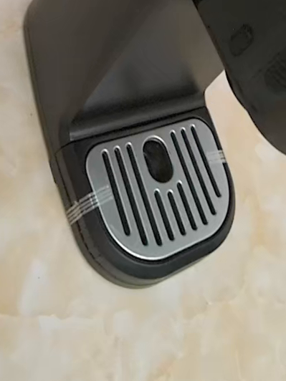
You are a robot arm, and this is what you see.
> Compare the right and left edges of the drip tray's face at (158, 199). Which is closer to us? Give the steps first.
Normal (right, down, forward): (0.43, -0.29, -0.85)
Result: the left edge
